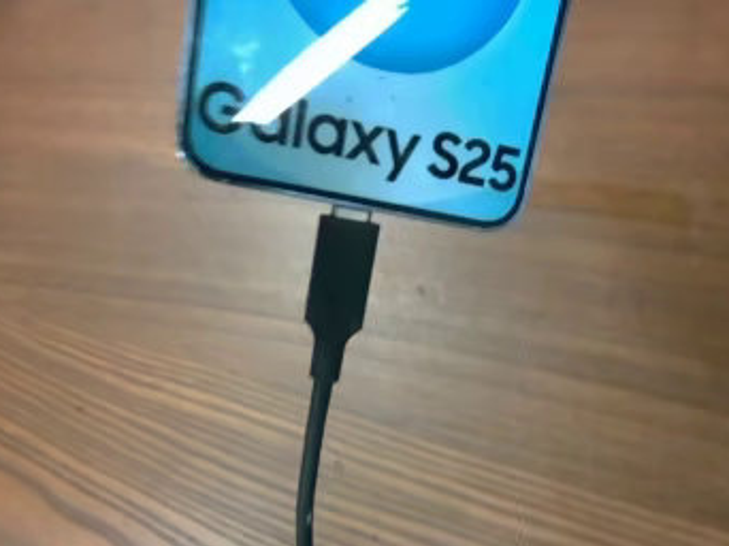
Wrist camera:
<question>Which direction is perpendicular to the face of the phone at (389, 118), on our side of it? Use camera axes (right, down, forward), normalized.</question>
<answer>x=0.17, y=0.14, z=-0.98</answer>
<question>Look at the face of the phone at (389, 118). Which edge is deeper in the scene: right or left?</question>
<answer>Right.</answer>
